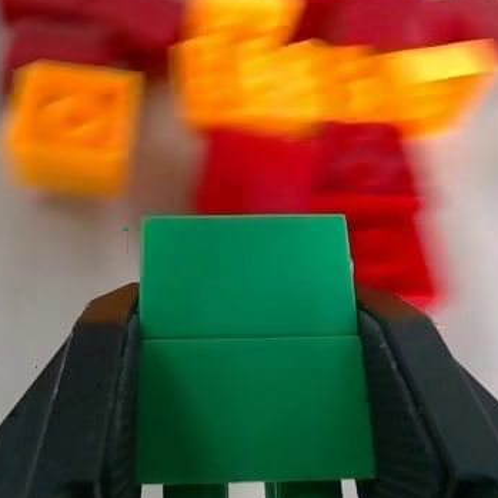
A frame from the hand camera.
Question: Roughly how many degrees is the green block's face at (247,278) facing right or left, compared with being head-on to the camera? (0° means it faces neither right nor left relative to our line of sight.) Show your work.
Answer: Normal (right, down, forward): [0.05, -0.41, -0.91]
Result: 3° right

